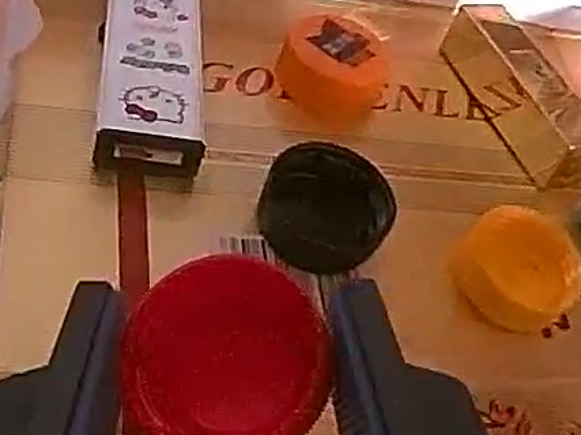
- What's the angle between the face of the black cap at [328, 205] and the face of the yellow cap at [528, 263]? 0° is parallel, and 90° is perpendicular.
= 4 degrees
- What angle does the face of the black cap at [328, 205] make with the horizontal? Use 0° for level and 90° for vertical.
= 7 degrees
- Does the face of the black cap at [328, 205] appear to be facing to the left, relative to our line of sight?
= No
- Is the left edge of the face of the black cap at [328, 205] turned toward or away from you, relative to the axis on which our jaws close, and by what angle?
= Toward me by 15 degrees
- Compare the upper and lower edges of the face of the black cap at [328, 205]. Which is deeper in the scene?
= The upper edge
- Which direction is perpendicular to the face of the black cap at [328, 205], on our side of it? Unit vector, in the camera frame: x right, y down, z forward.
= (0.33, -0.46, -0.82)
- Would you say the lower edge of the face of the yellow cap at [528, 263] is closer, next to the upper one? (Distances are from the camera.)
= Yes
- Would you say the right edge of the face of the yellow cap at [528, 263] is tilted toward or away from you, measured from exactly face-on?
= Away from me
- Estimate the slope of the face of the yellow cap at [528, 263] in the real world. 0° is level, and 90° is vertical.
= 10 degrees
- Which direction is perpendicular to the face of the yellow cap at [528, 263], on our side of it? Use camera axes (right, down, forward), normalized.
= (0.30, -0.42, -0.86)
